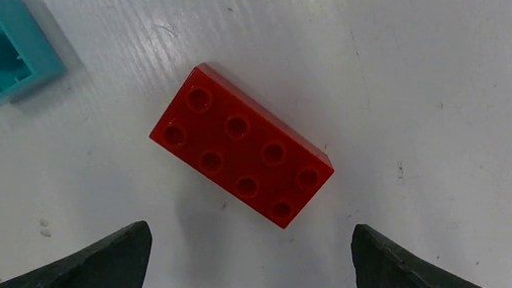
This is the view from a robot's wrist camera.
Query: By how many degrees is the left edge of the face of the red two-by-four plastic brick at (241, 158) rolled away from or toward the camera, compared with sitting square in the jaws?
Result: 4° toward
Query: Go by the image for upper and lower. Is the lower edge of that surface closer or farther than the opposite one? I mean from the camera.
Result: Farther
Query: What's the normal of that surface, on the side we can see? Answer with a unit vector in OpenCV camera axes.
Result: x=0.04, y=0.24, z=-0.97
